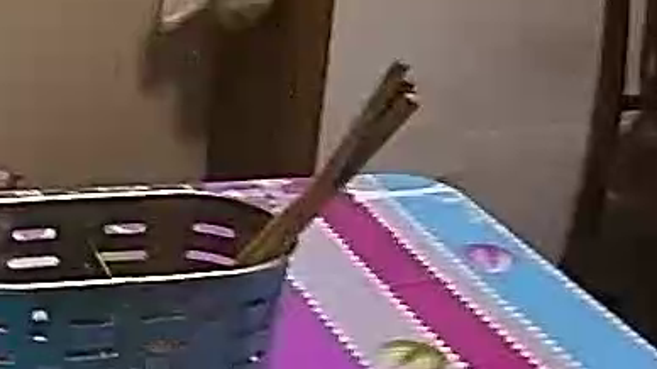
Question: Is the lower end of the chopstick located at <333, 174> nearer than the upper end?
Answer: no

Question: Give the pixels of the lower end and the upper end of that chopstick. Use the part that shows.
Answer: <246, 270> and <418, 76>

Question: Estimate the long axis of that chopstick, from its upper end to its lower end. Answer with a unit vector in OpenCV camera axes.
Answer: [-0.64, 0.71, 0.30]

